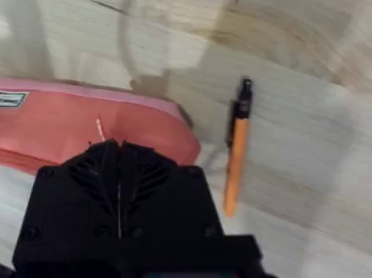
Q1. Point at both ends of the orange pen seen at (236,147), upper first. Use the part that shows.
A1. (244,78) and (228,216)

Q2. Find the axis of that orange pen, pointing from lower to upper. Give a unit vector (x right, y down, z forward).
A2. x=0.02, y=-0.87, z=-0.49

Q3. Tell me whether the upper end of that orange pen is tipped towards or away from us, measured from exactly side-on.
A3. Towards.

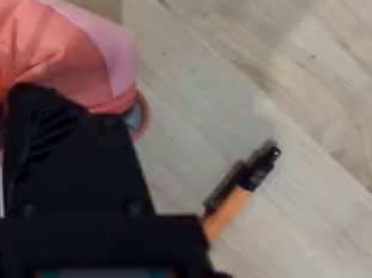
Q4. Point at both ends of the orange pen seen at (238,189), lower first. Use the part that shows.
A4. (201,232) and (276,145)

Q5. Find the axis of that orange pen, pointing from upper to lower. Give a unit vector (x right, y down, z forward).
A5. x=-0.53, y=0.76, z=0.37

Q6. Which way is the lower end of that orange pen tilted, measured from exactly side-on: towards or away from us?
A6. Away.

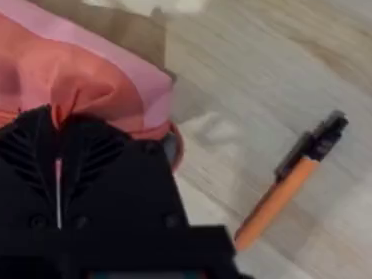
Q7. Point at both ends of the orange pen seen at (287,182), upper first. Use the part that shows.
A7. (342,112) and (235,248)

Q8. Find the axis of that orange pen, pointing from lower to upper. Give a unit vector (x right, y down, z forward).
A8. x=0.35, y=-0.73, z=-0.58

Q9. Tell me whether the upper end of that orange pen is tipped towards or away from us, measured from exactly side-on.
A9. Towards.

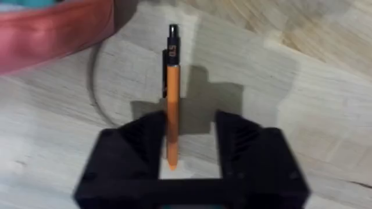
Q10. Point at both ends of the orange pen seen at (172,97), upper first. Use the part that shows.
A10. (173,24) and (172,169)

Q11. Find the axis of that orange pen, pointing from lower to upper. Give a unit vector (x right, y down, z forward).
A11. x=0.03, y=-0.91, z=-0.41

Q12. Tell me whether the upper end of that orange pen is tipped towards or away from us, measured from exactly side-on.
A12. Towards.

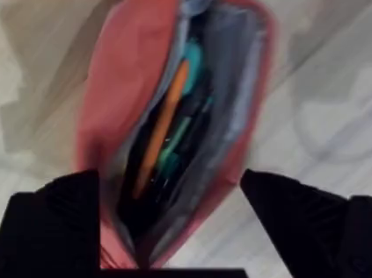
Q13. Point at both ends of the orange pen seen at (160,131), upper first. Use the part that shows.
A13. (186,60) and (135,198)

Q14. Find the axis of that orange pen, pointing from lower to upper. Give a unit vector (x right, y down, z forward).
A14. x=0.35, y=-0.90, z=-0.27

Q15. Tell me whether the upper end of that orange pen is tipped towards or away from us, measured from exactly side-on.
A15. Towards.

